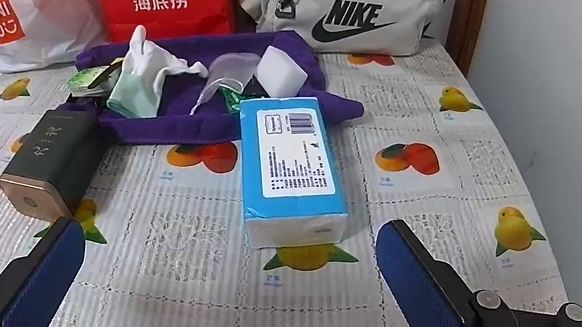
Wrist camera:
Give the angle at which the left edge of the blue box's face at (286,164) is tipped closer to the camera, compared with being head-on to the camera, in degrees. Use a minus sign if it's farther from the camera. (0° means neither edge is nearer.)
4
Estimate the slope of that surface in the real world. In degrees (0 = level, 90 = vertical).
2 degrees
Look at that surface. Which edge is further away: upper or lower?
upper
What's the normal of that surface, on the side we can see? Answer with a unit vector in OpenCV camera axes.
(0.06, -0.65, -0.76)
